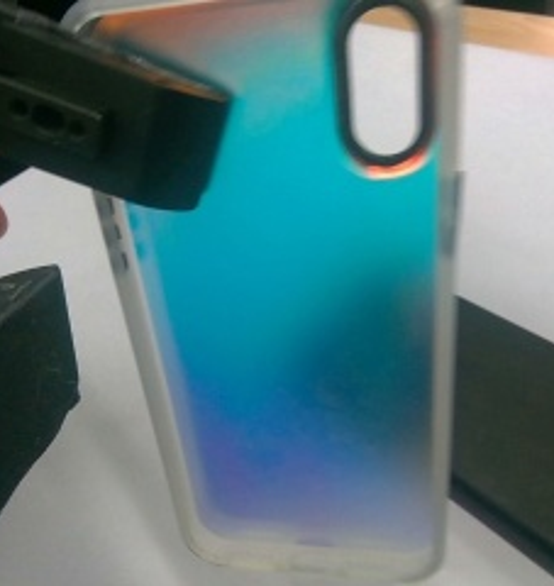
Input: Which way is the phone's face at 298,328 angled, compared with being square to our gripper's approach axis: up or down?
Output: down
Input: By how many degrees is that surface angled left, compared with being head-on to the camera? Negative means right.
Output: 9
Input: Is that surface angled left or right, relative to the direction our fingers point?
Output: left
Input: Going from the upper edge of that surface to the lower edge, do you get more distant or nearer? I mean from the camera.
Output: more distant
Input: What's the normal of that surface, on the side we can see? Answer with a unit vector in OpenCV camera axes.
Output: (-0.17, 0.44, -0.88)
